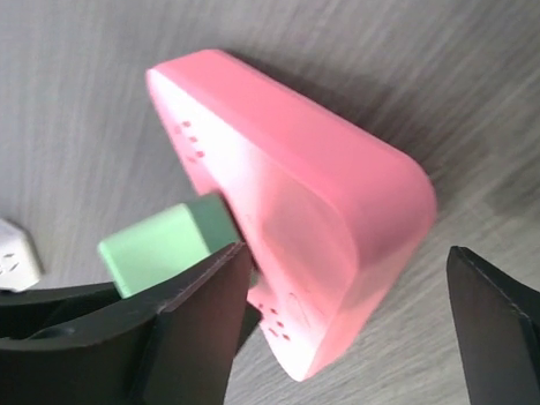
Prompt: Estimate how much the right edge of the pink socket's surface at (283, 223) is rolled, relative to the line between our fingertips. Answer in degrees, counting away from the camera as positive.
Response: -46

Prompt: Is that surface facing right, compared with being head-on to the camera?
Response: No

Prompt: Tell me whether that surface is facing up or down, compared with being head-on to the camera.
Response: Down

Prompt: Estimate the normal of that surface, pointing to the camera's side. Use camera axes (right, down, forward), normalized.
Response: (-0.82, 0.40, -0.42)

